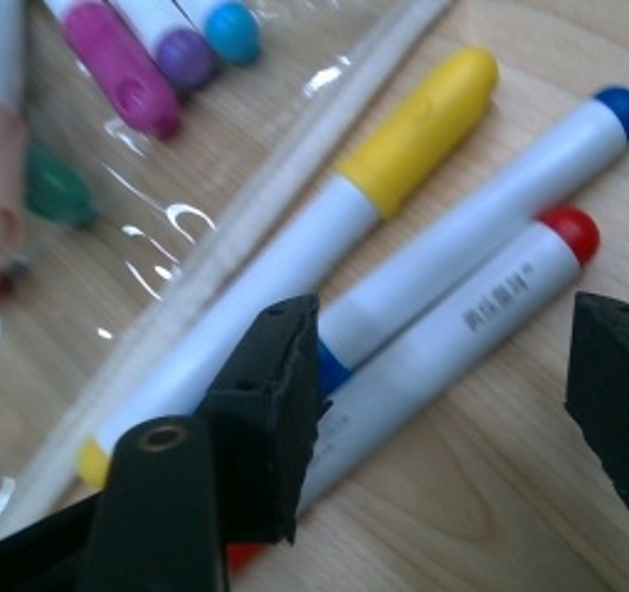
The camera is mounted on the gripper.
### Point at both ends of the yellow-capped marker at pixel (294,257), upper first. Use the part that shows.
(492,58) and (78,476)

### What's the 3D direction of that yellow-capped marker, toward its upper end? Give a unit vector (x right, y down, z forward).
x=0.69, y=-0.72, z=-0.01

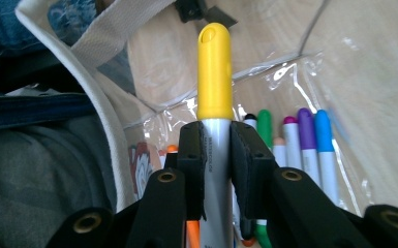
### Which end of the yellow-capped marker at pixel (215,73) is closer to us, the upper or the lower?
lower

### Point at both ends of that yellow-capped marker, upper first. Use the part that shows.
(214,22) and (216,119)

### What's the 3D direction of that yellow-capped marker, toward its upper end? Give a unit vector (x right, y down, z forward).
x=0.00, y=-0.98, z=0.18

